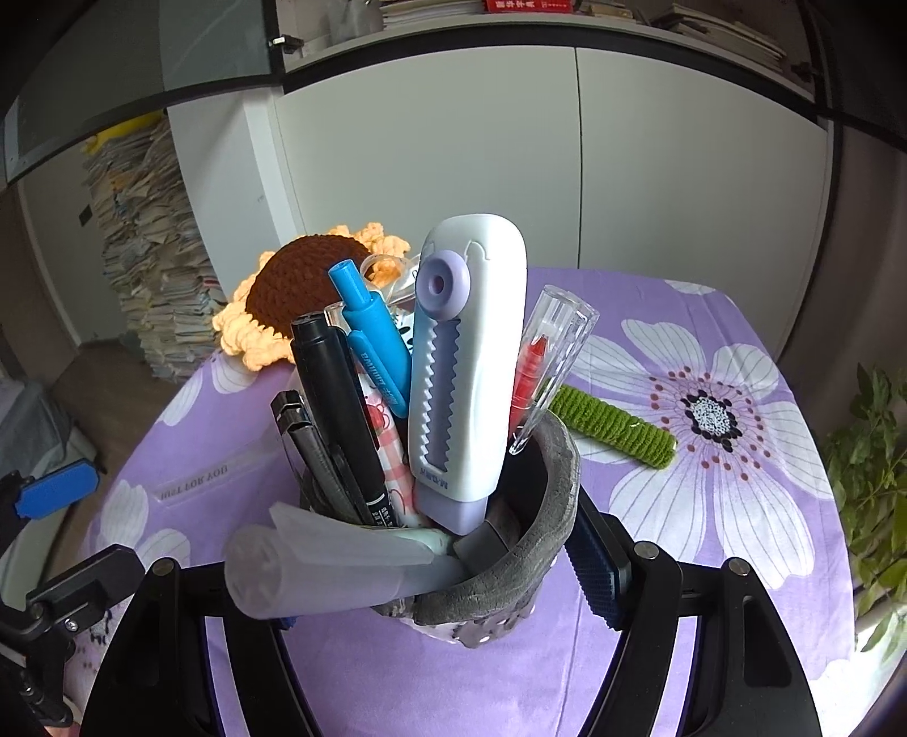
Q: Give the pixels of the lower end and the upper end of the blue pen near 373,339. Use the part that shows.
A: 407,415 and 340,262
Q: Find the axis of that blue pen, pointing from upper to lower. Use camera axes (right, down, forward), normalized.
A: (0.33, 0.88, 0.34)
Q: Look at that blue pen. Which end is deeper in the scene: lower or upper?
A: lower
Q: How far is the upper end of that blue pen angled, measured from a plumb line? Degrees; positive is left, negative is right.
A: 8
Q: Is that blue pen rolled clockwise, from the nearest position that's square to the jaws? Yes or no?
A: no
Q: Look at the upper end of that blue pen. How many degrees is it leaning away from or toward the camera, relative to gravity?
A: 22° away
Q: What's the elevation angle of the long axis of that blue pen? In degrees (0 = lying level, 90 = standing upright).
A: 67°
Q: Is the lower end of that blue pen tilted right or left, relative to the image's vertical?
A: right
